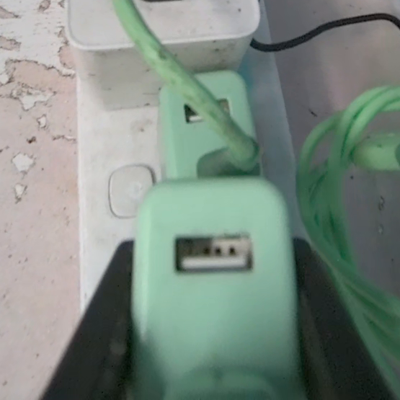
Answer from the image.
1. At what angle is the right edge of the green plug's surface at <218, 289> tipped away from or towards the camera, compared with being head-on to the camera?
away by 5°
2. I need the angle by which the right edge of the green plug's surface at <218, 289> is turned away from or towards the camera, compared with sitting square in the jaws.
away by 3°
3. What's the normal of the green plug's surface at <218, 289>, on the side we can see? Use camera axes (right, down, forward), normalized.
x=0.05, y=-0.10, z=-0.99
